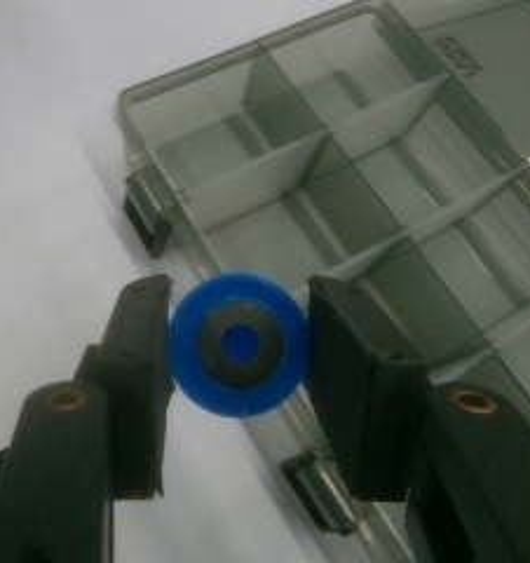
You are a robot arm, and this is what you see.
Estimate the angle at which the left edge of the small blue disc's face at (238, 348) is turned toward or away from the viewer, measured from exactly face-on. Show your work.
Normal (right, down, forward): (0.12, 0.00, -0.99)
Result: 4° toward
